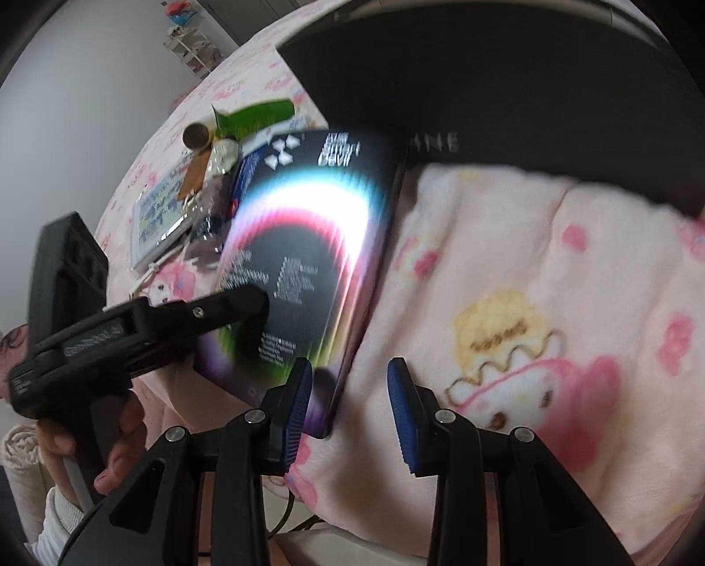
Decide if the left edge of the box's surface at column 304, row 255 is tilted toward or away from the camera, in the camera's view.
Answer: away
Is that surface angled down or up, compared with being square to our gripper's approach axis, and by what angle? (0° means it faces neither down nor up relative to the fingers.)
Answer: up by 26 degrees
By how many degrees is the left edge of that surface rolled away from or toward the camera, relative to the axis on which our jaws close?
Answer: away by 19 degrees
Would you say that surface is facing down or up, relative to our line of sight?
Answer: up
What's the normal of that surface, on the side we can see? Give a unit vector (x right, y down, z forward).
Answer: x=-0.31, y=-0.22, z=-0.93
